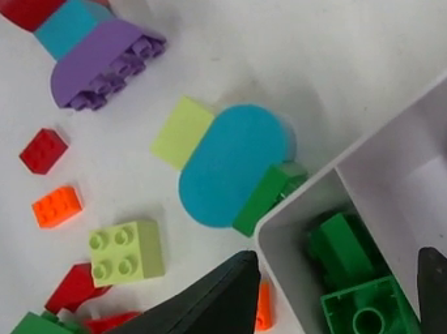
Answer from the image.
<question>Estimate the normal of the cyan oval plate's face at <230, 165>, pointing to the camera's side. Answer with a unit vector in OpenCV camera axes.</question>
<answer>x=-0.32, y=-0.02, z=-0.95</answer>
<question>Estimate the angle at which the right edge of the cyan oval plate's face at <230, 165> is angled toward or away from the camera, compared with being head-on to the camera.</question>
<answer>Toward by 18°.</answer>
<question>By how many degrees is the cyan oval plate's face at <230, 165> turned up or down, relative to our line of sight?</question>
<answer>Up by 2°.</answer>
